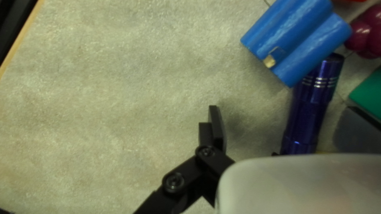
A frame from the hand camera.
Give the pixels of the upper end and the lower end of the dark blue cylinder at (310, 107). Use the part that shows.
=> (331, 52) and (291, 158)
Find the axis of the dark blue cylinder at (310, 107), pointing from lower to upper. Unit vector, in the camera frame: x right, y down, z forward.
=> (0.02, -0.85, -0.53)
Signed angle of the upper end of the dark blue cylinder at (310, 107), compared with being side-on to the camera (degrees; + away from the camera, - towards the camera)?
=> -28
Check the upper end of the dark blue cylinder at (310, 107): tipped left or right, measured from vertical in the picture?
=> Right.
